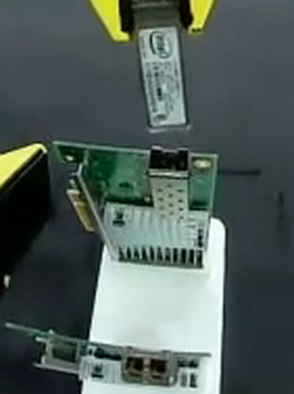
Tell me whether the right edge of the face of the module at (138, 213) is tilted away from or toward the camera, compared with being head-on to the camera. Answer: Toward.
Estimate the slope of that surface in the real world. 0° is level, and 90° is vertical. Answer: 86°.
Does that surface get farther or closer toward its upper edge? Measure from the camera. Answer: Closer.
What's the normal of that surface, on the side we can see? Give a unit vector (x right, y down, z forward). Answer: x=-0.17, y=0.87, z=-0.47
